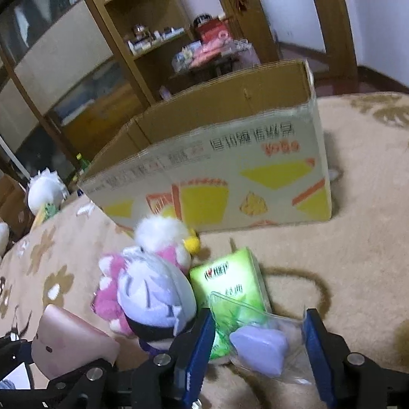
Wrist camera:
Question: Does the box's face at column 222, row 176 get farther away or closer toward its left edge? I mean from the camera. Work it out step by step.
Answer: Normal (right, down, forward): (-0.24, 0.75, -0.62)
Result: farther away

